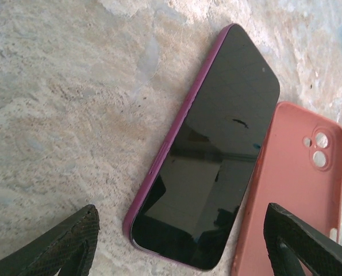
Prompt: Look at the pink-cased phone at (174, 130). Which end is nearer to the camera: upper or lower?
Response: The lower end

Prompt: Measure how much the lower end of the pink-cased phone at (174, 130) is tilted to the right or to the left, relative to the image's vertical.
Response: 27 degrees to the left

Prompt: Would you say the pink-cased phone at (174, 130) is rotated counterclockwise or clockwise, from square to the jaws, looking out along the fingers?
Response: Clockwise

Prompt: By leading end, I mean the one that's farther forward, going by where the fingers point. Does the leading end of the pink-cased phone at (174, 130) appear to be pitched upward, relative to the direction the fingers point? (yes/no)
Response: Yes

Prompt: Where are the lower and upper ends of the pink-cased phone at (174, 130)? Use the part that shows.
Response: (121, 236) and (228, 21)

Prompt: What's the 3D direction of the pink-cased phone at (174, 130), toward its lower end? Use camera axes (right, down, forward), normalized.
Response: [-0.43, 0.85, -0.29]

